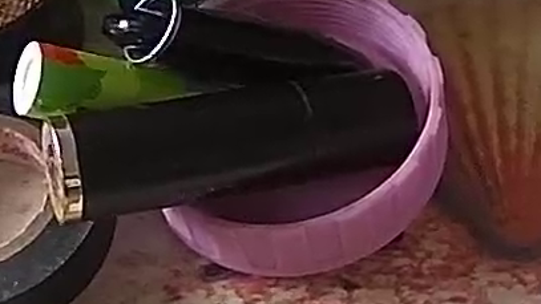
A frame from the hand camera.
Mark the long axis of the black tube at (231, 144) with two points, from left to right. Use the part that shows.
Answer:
(46, 177) and (416, 109)
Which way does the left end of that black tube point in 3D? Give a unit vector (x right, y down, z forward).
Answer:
x=-0.91, y=0.17, z=-0.39
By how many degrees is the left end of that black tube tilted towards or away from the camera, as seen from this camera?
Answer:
Towards by 21 deg
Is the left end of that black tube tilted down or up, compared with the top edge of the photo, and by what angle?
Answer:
Down by 10 deg
